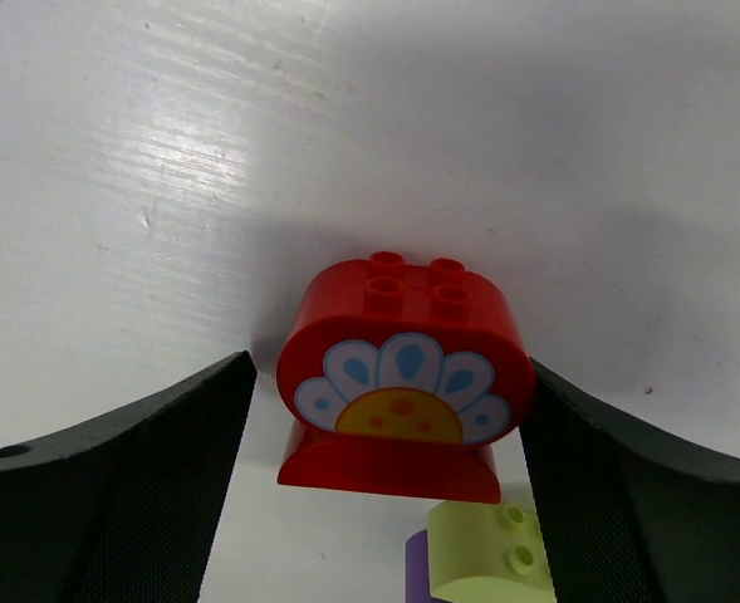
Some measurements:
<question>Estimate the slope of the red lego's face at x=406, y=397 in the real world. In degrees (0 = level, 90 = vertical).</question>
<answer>2 degrees</answer>
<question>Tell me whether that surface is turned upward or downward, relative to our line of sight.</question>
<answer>Down</answer>
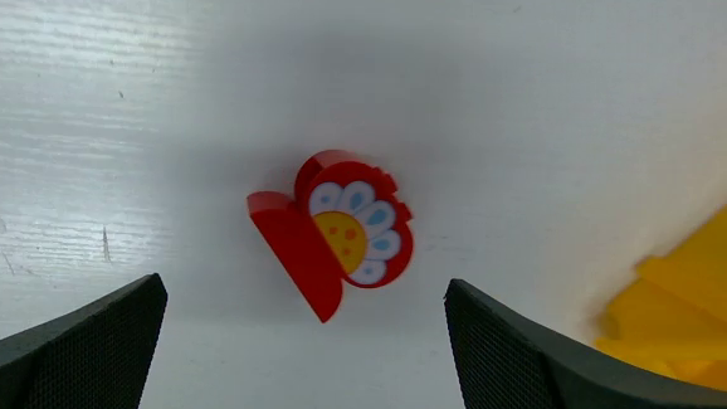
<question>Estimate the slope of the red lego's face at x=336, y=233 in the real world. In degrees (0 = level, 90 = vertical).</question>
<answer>1 degree</answer>
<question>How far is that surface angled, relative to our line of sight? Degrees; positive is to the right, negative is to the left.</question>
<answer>13</answer>
